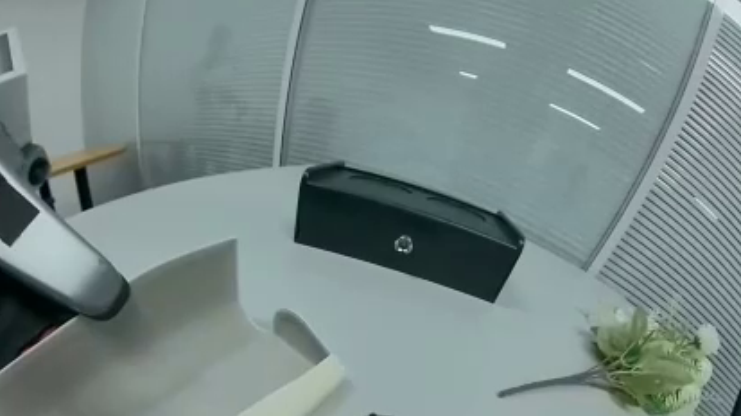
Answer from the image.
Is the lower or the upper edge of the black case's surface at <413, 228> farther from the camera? the lower edge
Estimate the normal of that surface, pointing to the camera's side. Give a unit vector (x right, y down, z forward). (-0.18, 0.15, -0.97)
